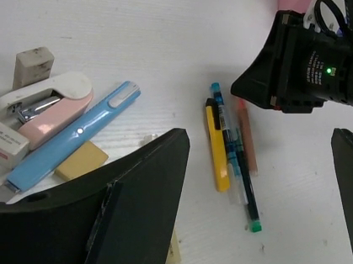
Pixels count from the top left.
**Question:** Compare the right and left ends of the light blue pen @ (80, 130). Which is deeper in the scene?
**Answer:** the right end

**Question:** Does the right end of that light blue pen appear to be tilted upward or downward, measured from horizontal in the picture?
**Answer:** upward

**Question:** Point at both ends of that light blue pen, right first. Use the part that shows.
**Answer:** (136, 84) and (12, 186)

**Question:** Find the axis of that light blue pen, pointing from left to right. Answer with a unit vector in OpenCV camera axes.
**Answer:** [0.58, -0.65, 0.49]

